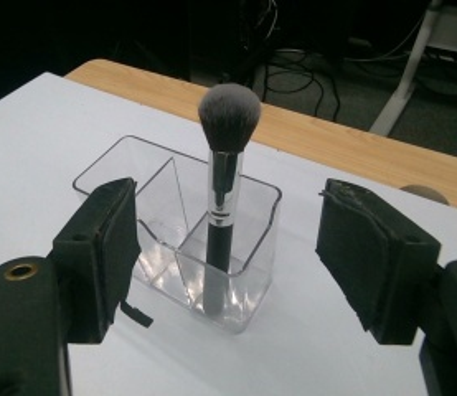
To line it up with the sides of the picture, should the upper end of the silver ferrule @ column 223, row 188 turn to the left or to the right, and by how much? turn it left by 6°
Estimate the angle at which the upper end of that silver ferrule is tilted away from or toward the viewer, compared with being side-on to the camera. toward by 27°
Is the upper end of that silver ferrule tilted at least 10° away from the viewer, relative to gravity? yes
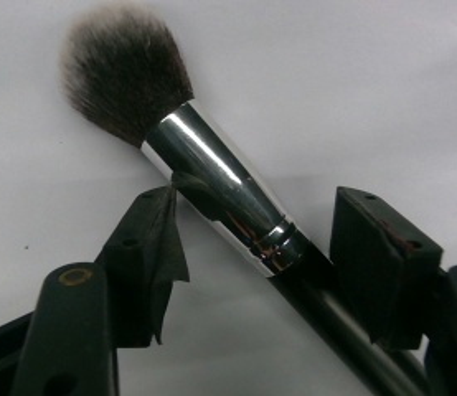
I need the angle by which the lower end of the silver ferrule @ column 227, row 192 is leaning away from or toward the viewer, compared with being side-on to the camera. away by 4°
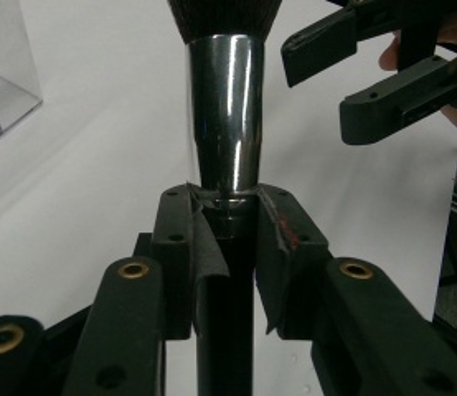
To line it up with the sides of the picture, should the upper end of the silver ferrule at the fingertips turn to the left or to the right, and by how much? turn it right by 1°
